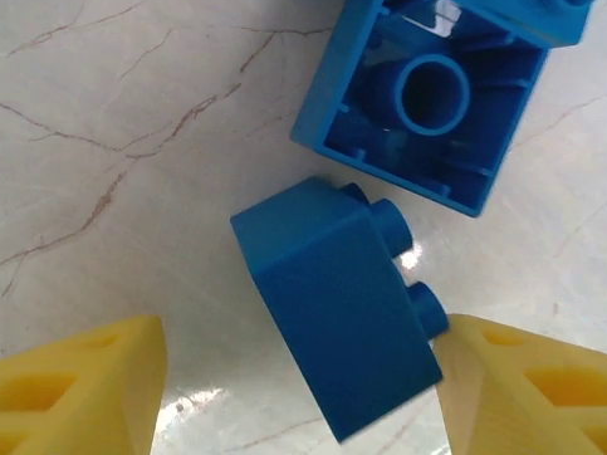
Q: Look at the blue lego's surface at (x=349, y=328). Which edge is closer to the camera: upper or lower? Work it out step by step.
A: Normal (right, down, forward): (0.16, 0.23, -0.96)
Result: Upper.
